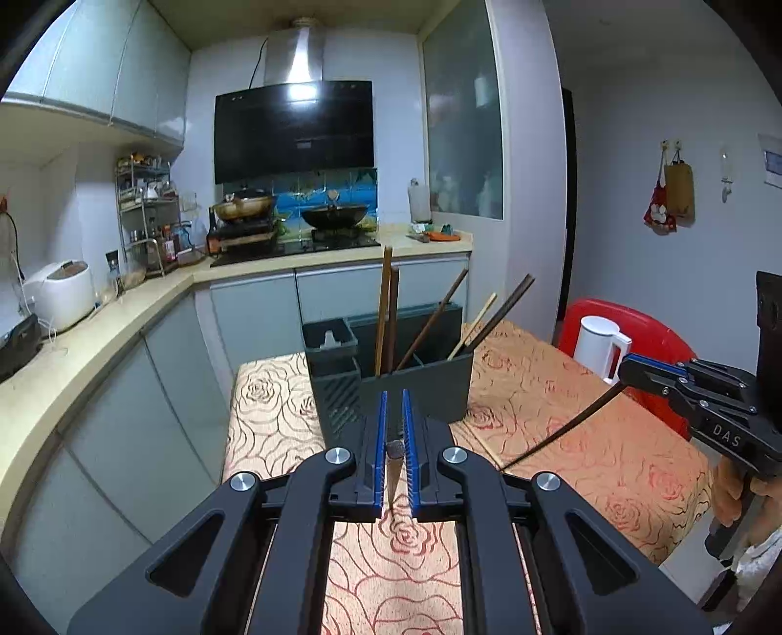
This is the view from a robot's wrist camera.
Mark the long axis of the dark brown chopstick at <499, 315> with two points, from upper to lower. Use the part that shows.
<532, 276> and <466, 353>
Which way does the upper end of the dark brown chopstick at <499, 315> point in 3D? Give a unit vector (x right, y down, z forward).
(0.57, -0.74, -0.35)
